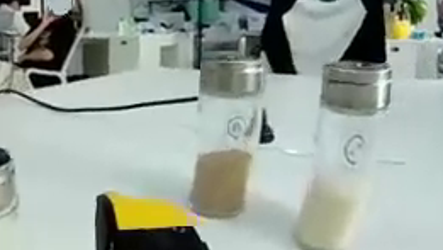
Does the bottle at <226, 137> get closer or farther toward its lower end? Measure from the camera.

farther

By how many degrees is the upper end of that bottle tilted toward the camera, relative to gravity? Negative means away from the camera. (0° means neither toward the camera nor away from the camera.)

0

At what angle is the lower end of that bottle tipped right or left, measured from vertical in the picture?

left by 7 deg

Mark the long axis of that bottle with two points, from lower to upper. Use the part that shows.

<214, 216> and <232, 58>

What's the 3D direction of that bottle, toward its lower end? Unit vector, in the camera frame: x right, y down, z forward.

[-0.07, 0.96, 0.26]

